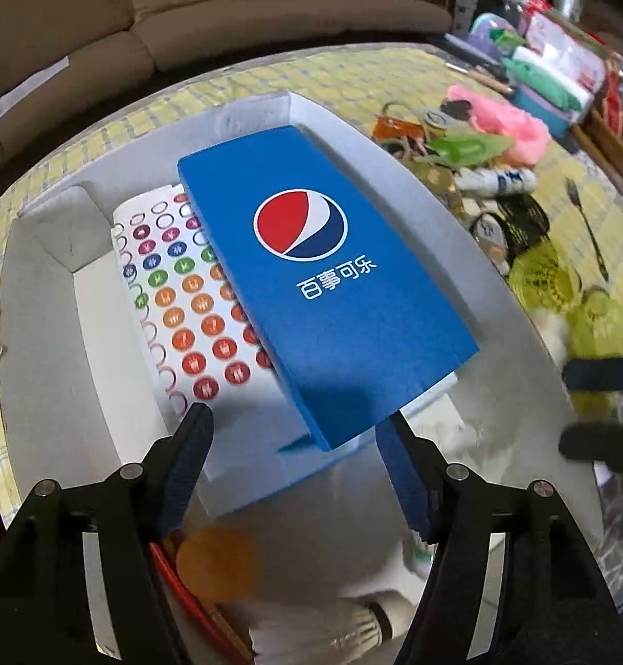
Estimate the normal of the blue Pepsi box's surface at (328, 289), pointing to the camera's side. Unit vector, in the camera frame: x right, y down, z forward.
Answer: x=0.07, y=-0.34, z=-0.94
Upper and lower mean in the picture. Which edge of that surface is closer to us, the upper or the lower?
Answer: lower
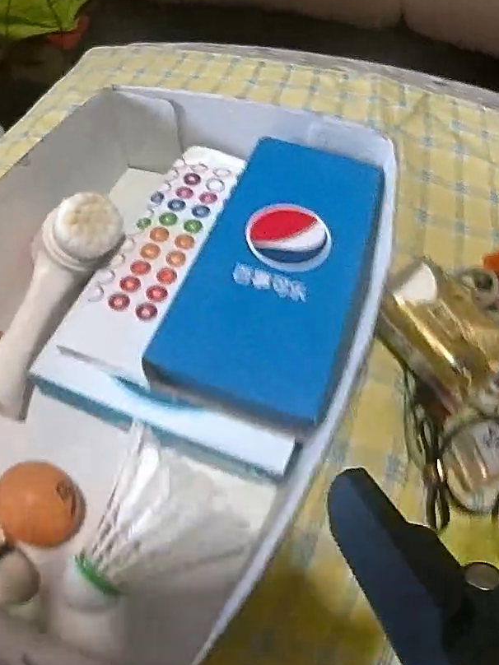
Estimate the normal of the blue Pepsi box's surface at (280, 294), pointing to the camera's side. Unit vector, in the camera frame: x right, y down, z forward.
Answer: x=0.00, y=-0.53, z=-0.85
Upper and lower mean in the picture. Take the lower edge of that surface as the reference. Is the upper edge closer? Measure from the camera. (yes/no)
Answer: no
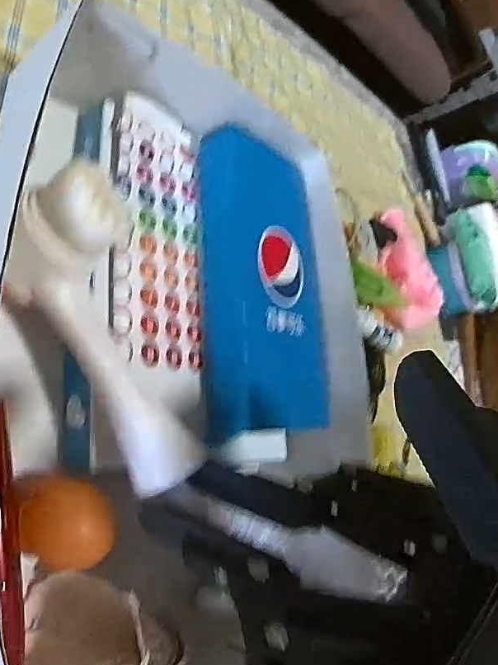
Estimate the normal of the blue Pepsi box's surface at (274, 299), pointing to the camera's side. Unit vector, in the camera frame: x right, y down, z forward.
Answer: x=0.76, y=-0.16, z=-0.63
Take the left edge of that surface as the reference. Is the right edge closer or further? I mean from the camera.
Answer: further
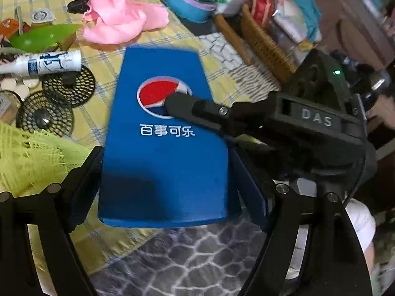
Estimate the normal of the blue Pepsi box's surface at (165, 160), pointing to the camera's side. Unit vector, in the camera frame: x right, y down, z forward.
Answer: x=0.19, y=-0.47, z=-0.86
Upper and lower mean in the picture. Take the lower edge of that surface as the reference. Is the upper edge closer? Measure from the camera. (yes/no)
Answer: no
